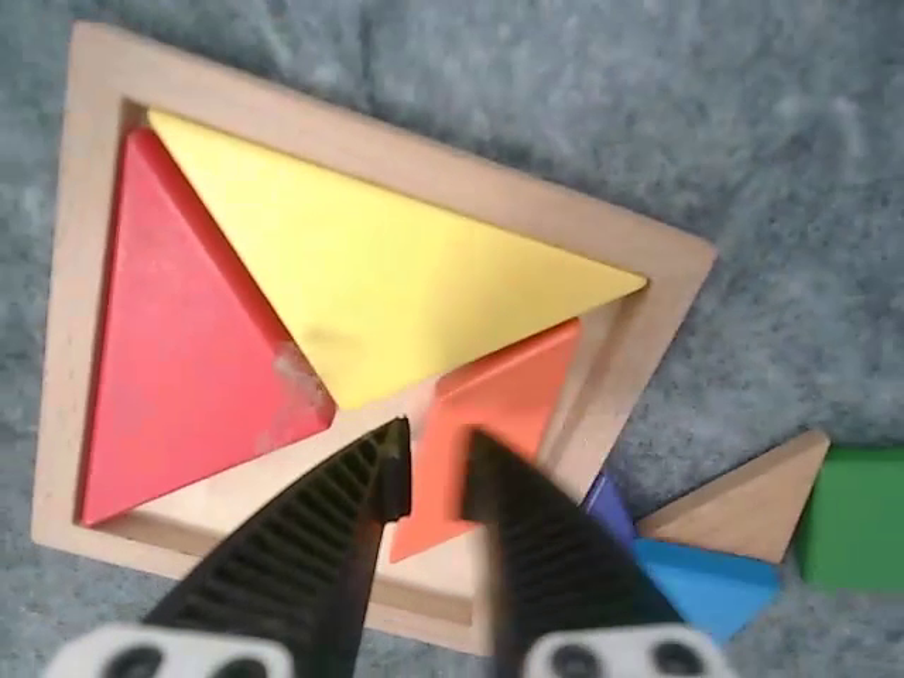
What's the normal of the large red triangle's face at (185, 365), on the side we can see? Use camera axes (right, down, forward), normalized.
(-0.07, 0.43, -0.90)
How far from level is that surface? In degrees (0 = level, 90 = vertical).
3 degrees
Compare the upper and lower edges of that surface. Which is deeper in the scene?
The lower edge
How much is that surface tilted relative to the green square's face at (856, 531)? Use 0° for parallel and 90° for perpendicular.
4 degrees
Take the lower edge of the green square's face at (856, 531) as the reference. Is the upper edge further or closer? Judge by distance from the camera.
Closer
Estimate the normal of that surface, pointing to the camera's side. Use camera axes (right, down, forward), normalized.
(-0.06, 0.36, -0.93)
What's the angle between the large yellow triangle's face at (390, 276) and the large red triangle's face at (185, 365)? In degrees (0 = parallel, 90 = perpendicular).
3 degrees
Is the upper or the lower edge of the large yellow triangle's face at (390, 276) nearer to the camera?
The upper edge
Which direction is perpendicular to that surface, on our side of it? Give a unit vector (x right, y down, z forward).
(-0.01, 0.44, -0.90)
